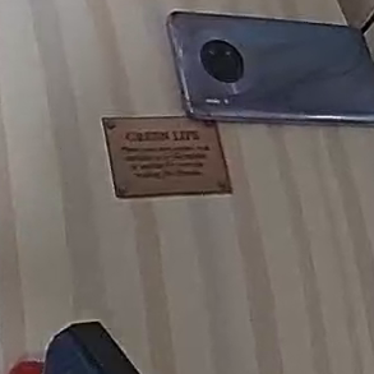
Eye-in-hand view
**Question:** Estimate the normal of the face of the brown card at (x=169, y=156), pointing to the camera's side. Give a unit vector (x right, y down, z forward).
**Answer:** [0.39, -0.41, -0.83]

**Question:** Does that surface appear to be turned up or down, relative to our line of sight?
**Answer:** Up.

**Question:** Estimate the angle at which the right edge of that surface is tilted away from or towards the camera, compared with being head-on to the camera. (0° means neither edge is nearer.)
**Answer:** 24 deg away.

